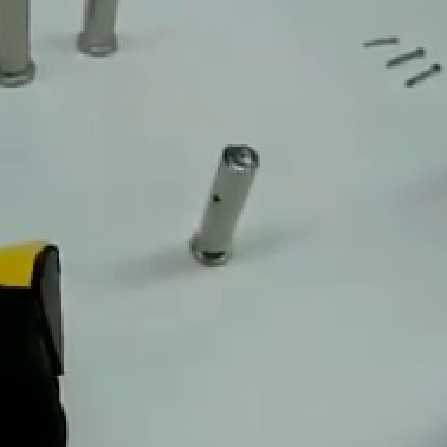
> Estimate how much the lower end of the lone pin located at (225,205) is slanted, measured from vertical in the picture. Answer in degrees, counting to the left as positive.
19
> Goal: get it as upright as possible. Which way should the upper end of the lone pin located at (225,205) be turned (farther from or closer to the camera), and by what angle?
0 deg
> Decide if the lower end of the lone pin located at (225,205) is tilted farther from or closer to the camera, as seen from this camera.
farther
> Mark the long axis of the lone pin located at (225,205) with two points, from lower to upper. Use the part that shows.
(204,265) and (246,145)
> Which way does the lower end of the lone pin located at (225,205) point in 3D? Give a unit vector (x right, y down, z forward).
(-0.21, 0.56, 0.80)
